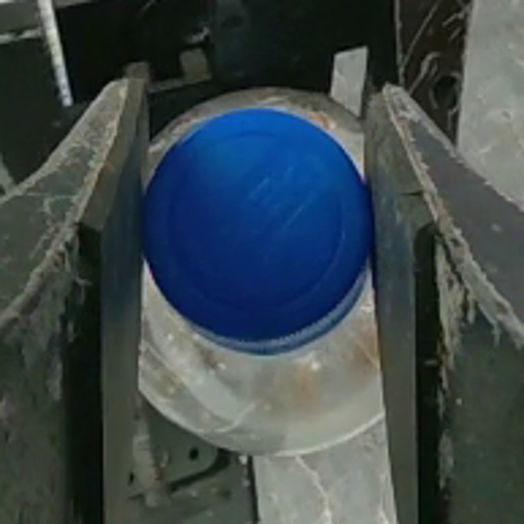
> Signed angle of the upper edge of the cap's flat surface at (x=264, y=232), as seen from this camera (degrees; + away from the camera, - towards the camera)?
0
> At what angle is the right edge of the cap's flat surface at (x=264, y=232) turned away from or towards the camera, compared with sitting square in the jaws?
Away from the camera by 3°.
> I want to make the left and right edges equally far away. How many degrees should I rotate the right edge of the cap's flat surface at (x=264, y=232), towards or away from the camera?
Turn it towards the camera by 3°.
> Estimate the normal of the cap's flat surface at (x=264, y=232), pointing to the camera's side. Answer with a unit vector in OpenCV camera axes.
x=0.05, y=0.03, z=-1.00
